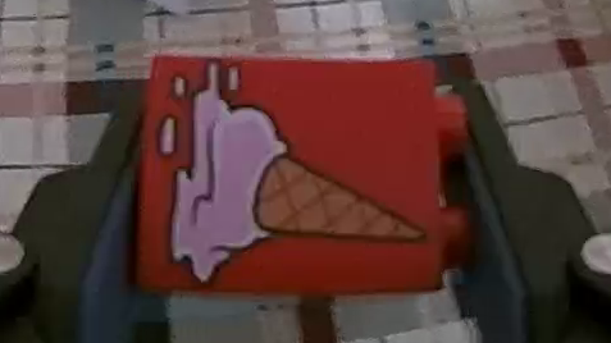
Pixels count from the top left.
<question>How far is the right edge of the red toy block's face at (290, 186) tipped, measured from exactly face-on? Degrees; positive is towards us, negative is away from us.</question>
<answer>0</answer>
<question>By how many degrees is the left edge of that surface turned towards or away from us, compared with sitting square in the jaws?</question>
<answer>0 degrees.</answer>
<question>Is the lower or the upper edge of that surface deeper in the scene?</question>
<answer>Upper.</answer>
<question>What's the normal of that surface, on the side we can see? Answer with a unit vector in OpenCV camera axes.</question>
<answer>(0.02, -0.24, -0.97)</answer>
